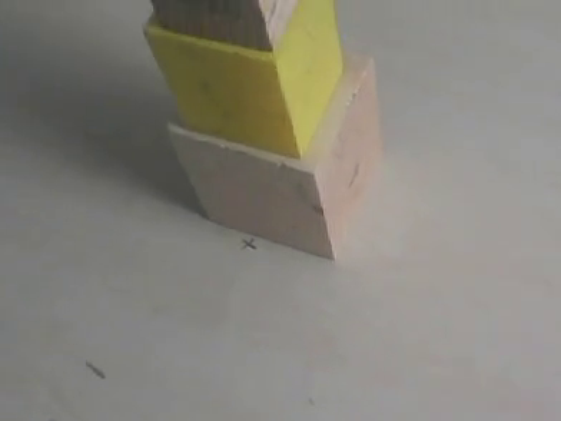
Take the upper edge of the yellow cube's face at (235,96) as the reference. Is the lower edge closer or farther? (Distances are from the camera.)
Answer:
farther
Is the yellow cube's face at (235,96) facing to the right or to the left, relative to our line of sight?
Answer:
left
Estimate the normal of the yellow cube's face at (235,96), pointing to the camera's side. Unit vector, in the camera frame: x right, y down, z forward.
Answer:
[-0.41, 0.76, -0.50]
